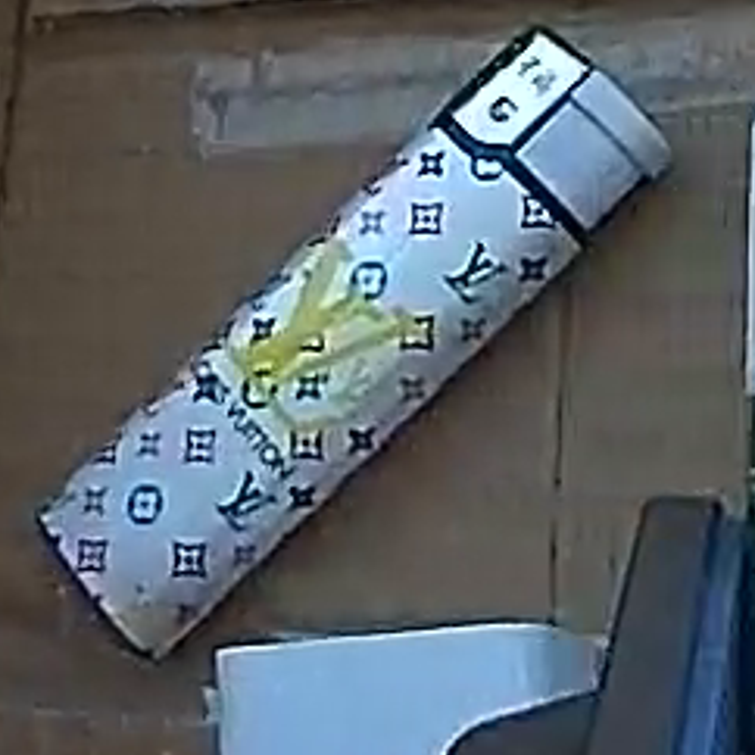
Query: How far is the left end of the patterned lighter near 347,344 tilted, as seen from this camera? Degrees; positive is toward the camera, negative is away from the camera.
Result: -6
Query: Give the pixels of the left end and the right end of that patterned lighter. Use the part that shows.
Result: 83,608 and 614,81
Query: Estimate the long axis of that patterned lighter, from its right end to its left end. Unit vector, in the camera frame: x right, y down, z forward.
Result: [-0.71, 0.70, 0.11]
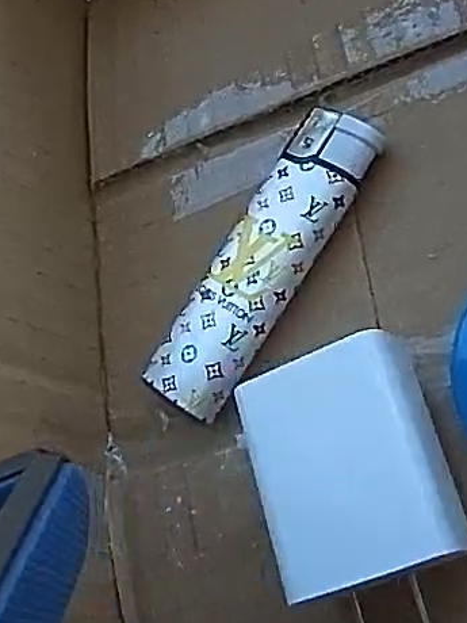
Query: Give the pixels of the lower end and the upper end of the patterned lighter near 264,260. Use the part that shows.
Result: 171,407 and 357,114
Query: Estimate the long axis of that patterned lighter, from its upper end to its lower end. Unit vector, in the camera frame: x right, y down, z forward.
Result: [-0.53, 0.85, 0.01]
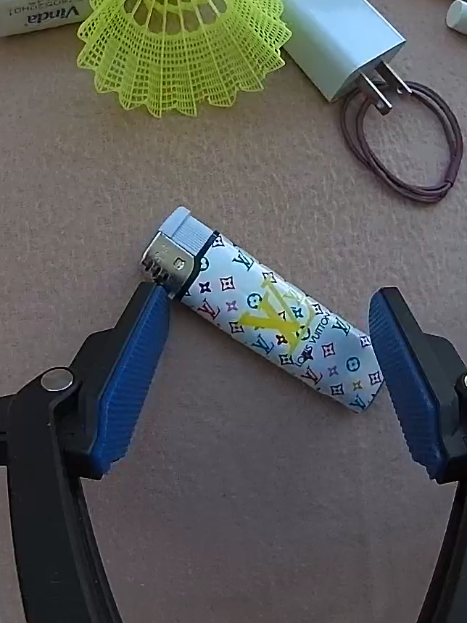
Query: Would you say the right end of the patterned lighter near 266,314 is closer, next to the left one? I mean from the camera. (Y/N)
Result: N
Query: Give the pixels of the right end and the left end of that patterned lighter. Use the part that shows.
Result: 379,390 and 157,230
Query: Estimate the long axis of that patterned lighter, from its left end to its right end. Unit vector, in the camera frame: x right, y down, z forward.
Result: [0.80, 0.59, 0.10]
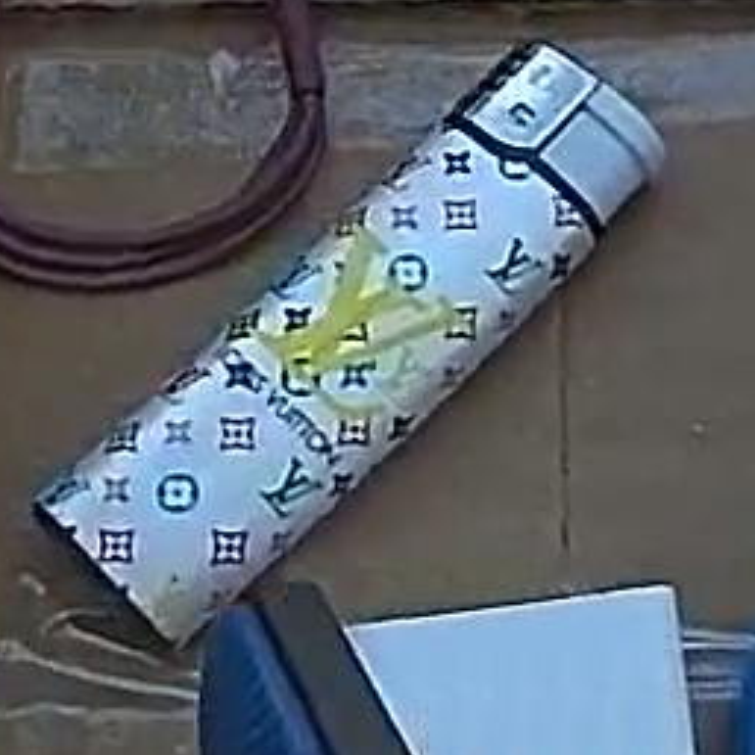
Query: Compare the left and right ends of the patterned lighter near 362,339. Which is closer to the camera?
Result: the left end
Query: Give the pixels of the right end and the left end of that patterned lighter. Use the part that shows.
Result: 610,82 and 103,586
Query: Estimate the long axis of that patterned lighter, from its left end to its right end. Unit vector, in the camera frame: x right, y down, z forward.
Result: [0.69, -0.68, 0.24]
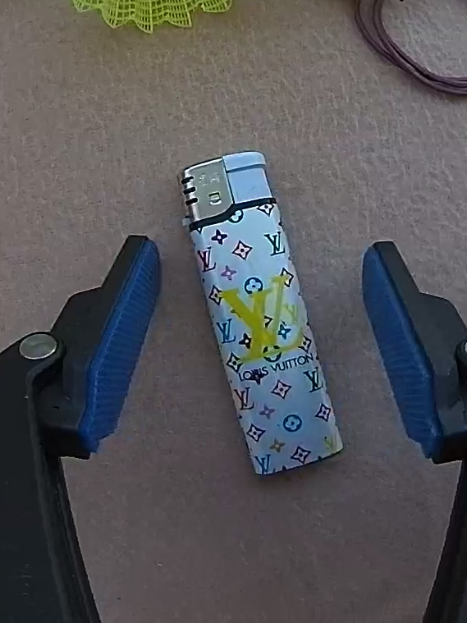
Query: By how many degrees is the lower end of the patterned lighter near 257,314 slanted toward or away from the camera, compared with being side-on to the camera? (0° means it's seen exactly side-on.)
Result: 4° away from the camera
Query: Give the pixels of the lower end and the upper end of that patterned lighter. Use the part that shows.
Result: 299,469 and 218,157
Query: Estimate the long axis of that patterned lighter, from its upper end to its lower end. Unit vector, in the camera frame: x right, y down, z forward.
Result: [0.24, 0.97, 0.04]
